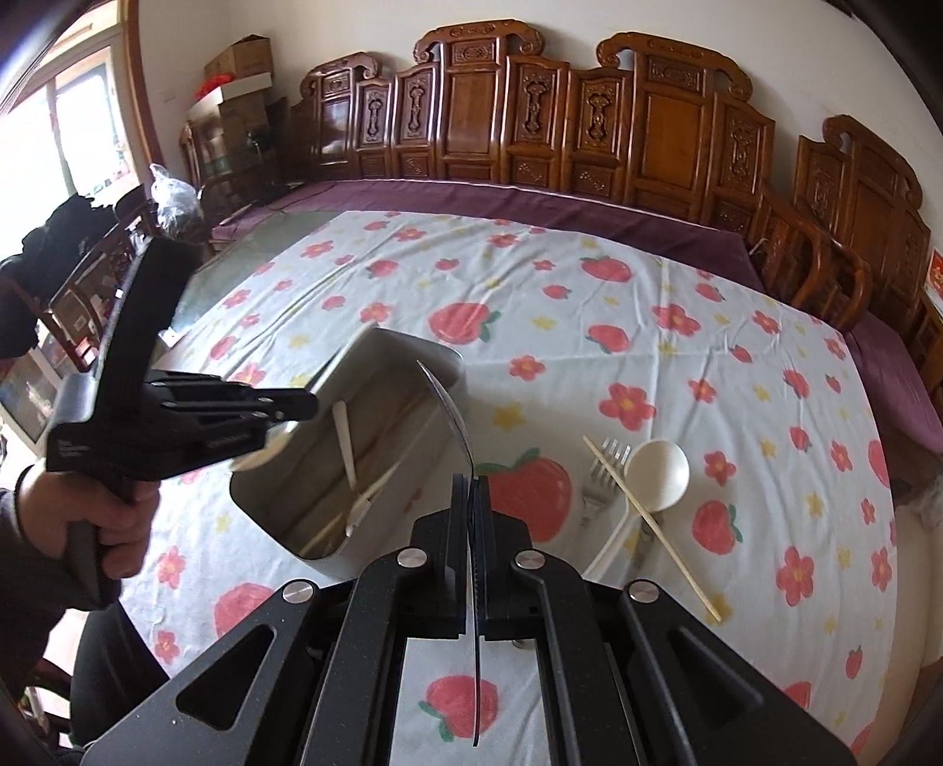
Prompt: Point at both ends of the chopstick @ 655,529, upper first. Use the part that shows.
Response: 584,435 and 720,623

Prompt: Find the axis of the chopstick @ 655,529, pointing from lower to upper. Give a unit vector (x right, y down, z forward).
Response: [-0.49, -0.69, 0.54]

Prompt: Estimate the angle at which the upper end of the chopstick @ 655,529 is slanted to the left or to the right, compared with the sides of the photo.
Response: Left by 36 degrees

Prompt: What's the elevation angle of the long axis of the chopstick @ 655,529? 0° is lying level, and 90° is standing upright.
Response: 6 degrees

